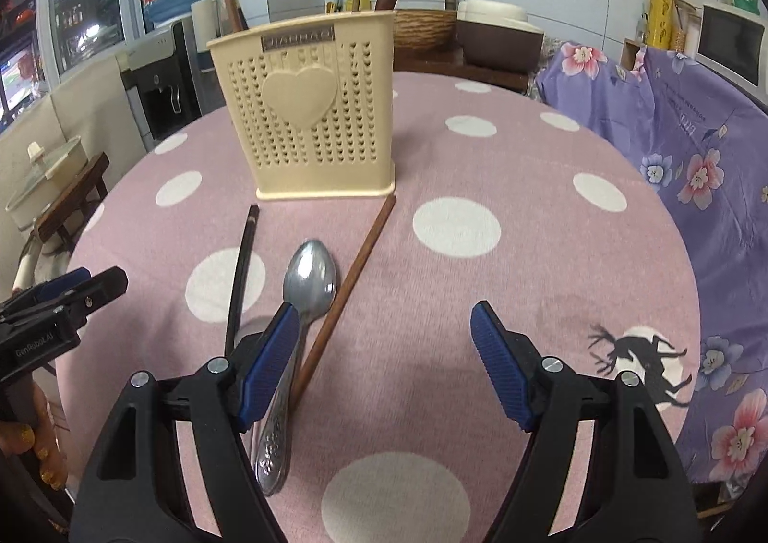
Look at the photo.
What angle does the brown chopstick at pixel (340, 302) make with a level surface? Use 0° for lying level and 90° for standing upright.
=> 0 degrees
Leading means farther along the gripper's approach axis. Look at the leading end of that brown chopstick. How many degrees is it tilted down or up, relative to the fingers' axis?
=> Up by 30 degrees
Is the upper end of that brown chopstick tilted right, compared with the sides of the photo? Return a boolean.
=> True
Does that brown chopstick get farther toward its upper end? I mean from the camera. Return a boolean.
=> True
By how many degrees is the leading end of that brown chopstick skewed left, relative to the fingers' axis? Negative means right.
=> -20
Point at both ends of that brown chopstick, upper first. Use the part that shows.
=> (393, 194) and (288, 410)
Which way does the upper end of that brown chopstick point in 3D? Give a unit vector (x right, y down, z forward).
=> (0.31, -0.76, 0.57)
